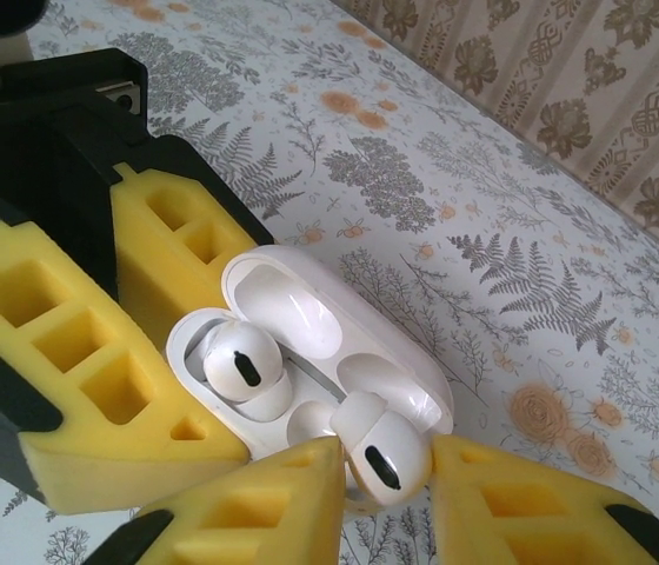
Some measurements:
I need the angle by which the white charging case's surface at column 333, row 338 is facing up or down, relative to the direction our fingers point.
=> down by 2 degrees
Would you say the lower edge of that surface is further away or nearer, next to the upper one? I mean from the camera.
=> further away
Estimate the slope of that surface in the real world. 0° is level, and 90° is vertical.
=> 71 degrees
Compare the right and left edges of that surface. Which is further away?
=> left
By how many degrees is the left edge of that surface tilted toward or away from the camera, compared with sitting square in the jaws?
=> away by 16 degrees
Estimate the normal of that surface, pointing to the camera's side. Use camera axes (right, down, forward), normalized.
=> x=-0.37, y=0.44, z=-0.82
